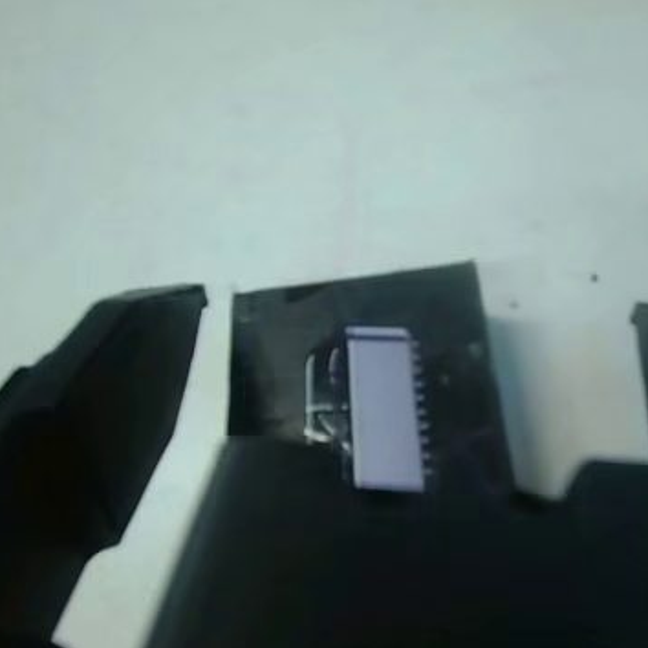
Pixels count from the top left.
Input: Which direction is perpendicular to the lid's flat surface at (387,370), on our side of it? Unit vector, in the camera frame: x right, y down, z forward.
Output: x=-0.30, y=-0.45, z=-0.84
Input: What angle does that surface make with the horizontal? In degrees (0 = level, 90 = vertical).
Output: 3°
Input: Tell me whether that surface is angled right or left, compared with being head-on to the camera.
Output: Left
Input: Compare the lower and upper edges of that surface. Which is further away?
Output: The upper edge
